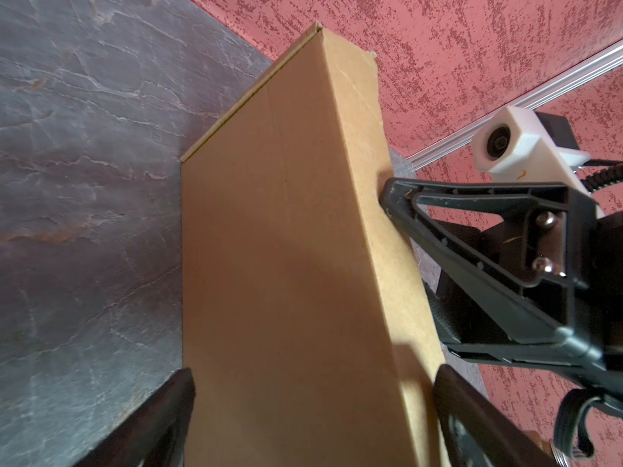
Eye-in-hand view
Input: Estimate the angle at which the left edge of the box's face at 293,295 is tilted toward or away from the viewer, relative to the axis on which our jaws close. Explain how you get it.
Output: Normal (right, down, forward): (-0.61, -0.14, -0.78)
Line between the fingertips: (1.00, 0.00, 0.01)
Result: 38 degrees away from the viewer
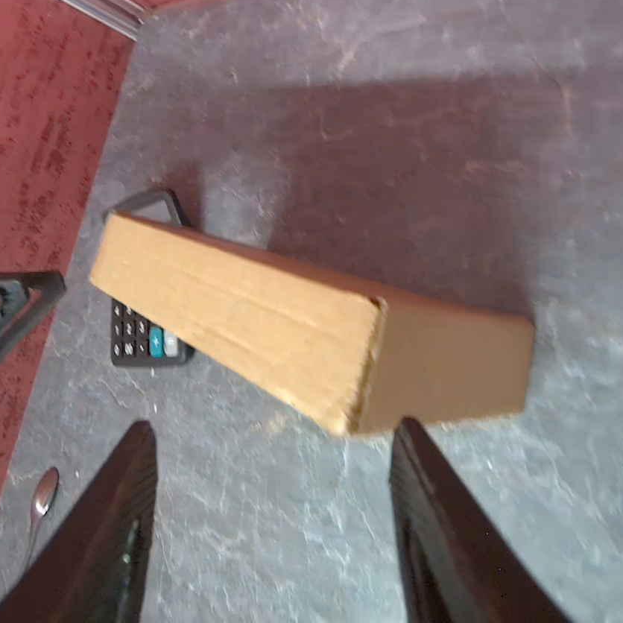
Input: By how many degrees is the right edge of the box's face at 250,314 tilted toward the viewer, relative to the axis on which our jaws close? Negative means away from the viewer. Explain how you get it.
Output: Normal (right, down, forward): (-0.62, -0.15, -0.77)
Line between the fingertips: (1.00, -0.02, 0.10)
Result: 43
